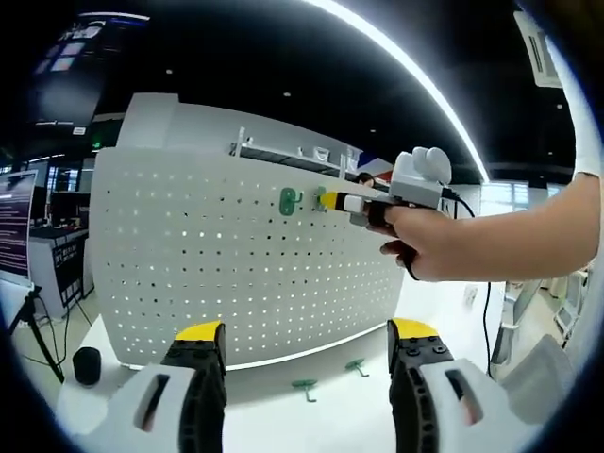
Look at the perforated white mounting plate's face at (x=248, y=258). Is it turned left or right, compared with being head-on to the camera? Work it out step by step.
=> Normal (right, down, forward): [0.50, 0.10, -0.86]
Result: right
